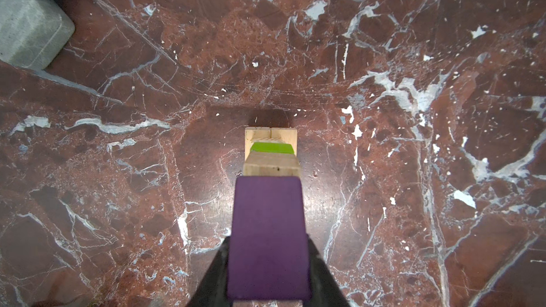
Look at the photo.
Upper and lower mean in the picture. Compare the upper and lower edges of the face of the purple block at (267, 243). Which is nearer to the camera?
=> Lower
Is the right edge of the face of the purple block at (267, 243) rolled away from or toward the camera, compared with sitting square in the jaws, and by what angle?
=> 0°
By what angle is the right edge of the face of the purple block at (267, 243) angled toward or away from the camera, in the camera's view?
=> 1° away
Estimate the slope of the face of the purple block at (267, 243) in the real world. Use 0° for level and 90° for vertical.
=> 46°
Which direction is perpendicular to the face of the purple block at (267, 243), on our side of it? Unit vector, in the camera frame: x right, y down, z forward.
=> (0.04, -0.54, -0.84)
